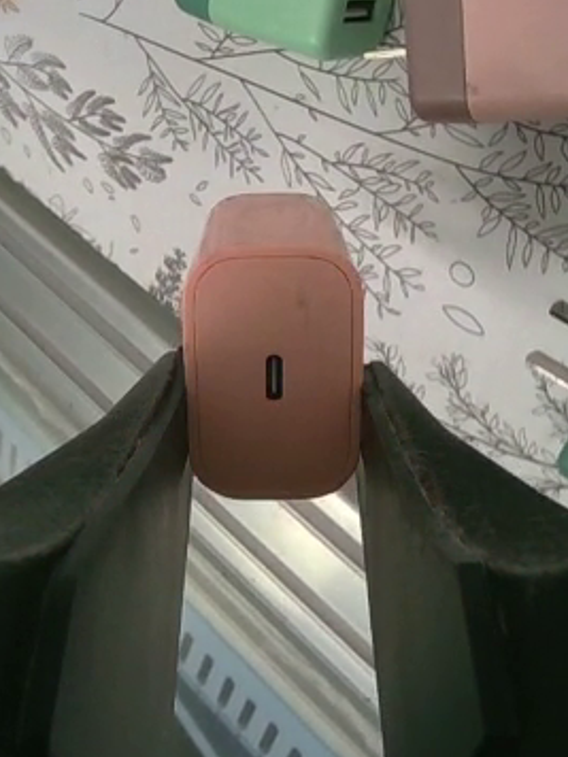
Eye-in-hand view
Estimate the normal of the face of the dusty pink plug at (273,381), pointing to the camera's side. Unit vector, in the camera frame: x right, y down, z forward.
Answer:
(0.02, 0.30, -0.95)
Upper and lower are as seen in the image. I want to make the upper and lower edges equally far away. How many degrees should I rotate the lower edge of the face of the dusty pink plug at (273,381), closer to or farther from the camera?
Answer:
turn it 18 degrees closer to the camera
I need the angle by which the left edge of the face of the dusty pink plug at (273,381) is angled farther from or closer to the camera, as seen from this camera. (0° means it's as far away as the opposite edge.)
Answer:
0 degrees
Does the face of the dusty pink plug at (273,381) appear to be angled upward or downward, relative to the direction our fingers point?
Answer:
upward
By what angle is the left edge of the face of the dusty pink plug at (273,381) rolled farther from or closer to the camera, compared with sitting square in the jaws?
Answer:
2 degrees closer to the camera
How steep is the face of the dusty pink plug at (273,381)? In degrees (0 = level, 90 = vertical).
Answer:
42 degrees
